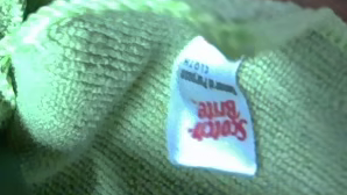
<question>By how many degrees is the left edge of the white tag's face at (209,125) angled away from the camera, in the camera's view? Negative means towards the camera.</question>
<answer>-18</answer>
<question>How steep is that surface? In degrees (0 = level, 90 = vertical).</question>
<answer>12°</answer>
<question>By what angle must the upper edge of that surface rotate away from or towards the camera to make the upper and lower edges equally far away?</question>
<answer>turn it away from the camera by 4°</answer>
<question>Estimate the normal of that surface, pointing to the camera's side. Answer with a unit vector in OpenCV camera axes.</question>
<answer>(0.25, 0.01, -0.97)</answer>
